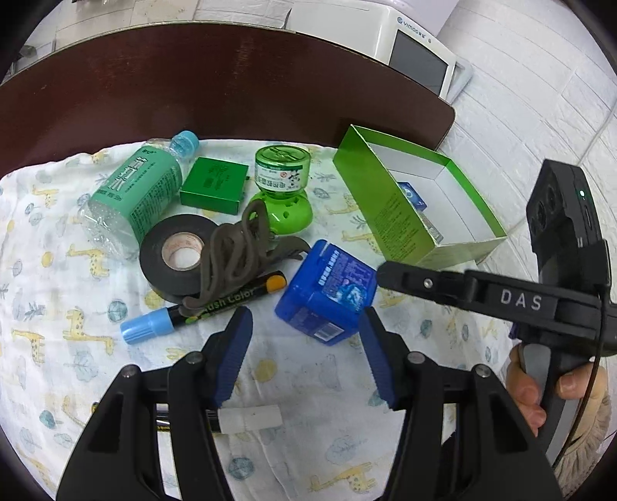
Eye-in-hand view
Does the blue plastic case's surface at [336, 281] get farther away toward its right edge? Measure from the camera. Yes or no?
Yes.
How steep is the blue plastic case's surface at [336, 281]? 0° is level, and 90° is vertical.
3 degrees.
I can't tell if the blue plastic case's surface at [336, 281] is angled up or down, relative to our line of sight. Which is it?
Up.
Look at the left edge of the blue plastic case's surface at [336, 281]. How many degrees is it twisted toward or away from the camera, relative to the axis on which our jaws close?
Toward the camera by 16 degrees.
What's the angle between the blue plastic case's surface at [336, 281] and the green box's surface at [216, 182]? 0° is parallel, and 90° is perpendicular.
3 degrees.
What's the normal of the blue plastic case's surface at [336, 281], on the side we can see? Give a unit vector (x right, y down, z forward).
(0.29, -0.55, -0.78)
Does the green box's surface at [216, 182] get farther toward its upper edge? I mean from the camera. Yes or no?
Yes.
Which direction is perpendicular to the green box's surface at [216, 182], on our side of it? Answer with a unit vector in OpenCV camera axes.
(0.34, -0.52, -0.78)
